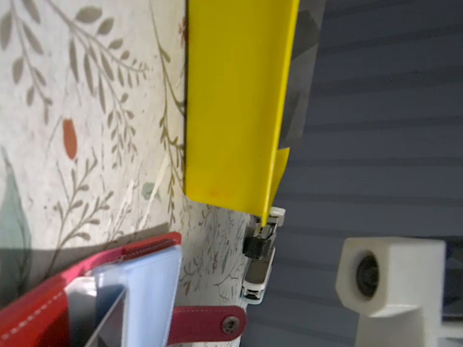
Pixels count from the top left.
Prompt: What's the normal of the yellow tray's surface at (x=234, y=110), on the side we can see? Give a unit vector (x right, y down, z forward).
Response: (-0.40, 0.27, -0.88)

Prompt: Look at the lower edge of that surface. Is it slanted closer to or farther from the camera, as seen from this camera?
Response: Farther

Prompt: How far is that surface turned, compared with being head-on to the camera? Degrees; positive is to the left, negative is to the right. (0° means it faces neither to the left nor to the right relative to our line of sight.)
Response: 24

